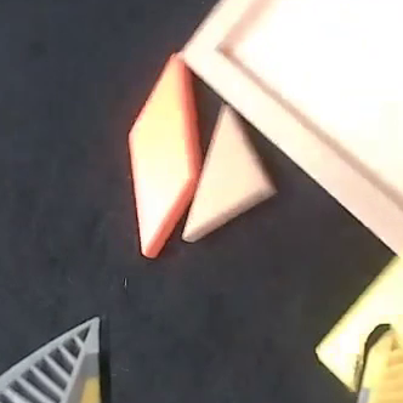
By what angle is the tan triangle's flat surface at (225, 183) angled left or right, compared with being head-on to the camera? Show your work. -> Normal (right, down, forward): (-0.46, -0.16, -0.87)
Result: 26 degrees left
